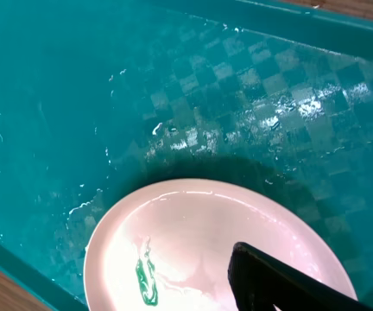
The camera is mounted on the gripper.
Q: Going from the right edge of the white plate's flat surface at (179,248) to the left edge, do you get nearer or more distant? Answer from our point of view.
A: More distant
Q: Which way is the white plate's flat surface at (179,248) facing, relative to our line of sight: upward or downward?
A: Downward
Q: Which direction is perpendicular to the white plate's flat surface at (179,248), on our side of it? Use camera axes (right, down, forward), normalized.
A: x=-0.09, y=0.14, z=-0.99
